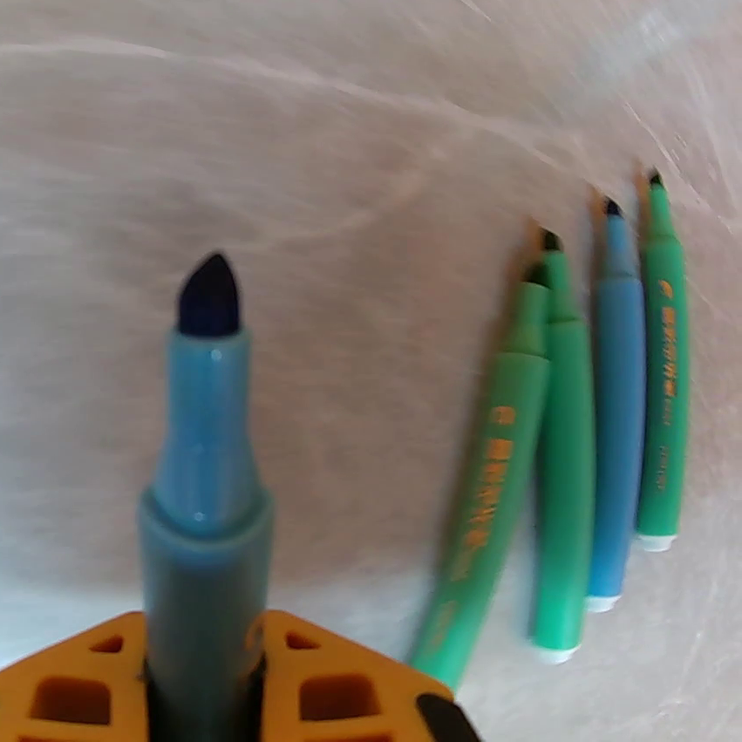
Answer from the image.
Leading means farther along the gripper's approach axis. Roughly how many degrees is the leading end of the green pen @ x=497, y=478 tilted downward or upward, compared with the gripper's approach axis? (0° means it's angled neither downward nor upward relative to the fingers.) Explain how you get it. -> Ends: upper x=537, y=265; lower x=426, y=681
Axis, lower to upper (right, down, forward): (0.23, -0.97, 0.11)
Fingers: (-0.27, -0.52, 0.81)
Result: 57° upward
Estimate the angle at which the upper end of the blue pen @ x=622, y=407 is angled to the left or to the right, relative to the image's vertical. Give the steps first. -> Ends: upper x=609, y=200; lower x=597, y=611
Result: 2° to the right
